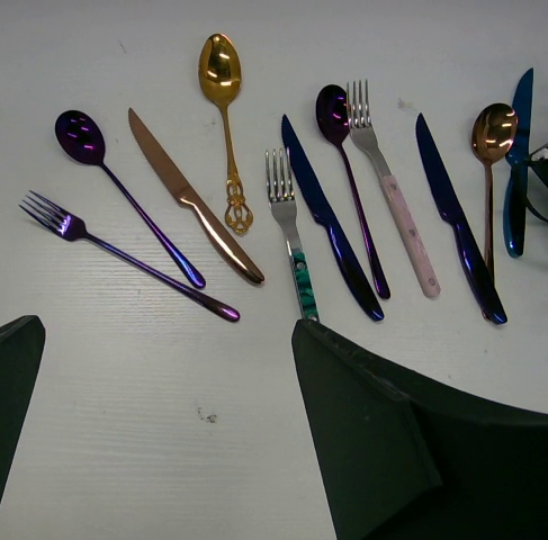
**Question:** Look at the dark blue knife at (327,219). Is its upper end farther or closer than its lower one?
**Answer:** farther

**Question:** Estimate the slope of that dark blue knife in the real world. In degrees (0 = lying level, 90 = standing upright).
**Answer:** 1°

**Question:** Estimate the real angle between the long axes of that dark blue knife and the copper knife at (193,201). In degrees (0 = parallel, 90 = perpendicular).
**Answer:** 16°

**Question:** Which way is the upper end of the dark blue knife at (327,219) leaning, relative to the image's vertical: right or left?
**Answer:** left

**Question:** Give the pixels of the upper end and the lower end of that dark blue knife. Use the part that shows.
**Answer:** (278,118) and (376,321)

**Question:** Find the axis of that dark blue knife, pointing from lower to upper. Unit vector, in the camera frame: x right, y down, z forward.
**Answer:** (-0.37, -0.90, 0.24)

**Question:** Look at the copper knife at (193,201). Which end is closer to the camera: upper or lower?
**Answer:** lower

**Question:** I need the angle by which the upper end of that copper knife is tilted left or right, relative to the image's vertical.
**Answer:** 38° left

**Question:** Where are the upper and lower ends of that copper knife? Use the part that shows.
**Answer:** (124,114) and (258,285)

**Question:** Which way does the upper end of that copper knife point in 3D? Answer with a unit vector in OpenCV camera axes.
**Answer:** (-0.61, -0.78, 0.16)

